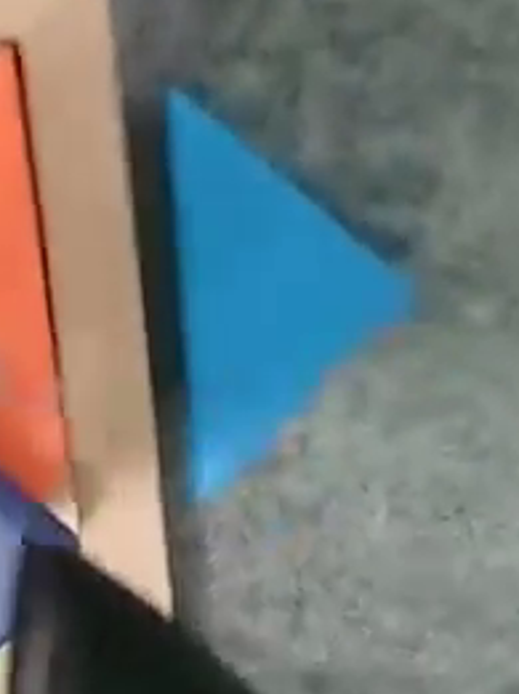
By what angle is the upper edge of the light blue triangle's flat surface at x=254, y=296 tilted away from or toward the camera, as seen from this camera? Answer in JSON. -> {"direction": "toward", "degrees": 14}
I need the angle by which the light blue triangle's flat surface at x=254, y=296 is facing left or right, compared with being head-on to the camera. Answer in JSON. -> {"direction": "right", "degrees": 7}
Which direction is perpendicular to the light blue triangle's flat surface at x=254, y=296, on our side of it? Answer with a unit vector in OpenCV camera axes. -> (0.11, 0.28, -0.95)
